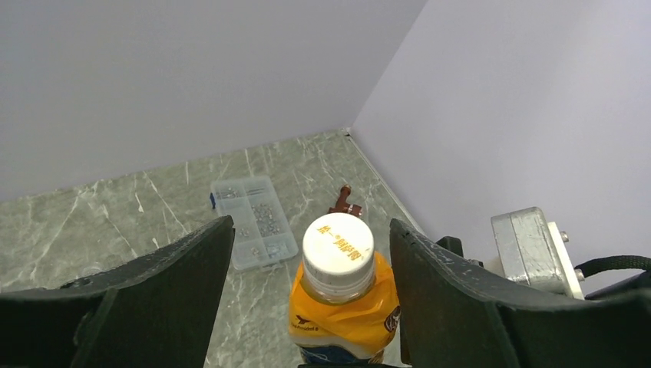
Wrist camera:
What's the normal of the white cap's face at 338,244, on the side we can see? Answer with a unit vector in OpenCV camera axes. (-0.05, -0.58, -0.82)
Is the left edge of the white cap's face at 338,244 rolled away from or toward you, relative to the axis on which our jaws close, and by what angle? 3° away
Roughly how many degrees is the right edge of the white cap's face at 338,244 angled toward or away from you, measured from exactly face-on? 1° toward
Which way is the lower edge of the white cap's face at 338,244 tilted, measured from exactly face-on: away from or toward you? Toward
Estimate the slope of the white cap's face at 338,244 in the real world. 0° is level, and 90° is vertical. 25°
